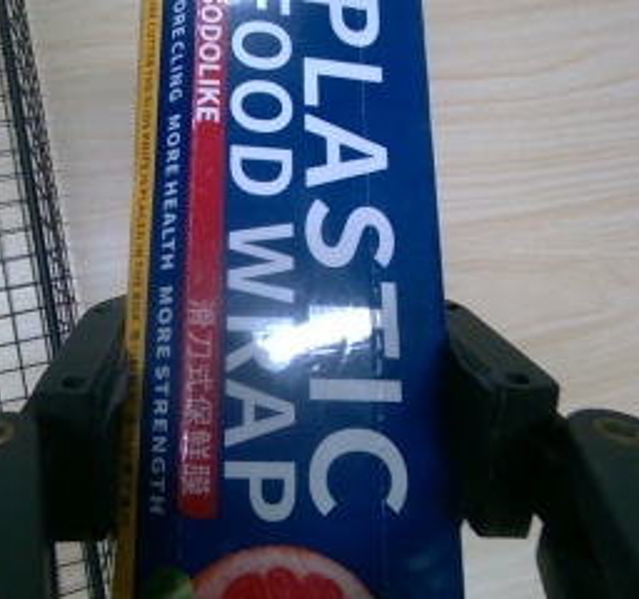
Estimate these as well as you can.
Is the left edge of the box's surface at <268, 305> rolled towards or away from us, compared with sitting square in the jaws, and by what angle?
Towards us by 6 degrees
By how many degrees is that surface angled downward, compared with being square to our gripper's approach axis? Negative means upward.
-30
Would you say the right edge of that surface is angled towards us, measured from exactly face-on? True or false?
False
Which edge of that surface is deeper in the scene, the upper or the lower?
The upper edge
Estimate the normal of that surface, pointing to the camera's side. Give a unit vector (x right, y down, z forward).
x=0.27, y=-0.21, z=-0.94
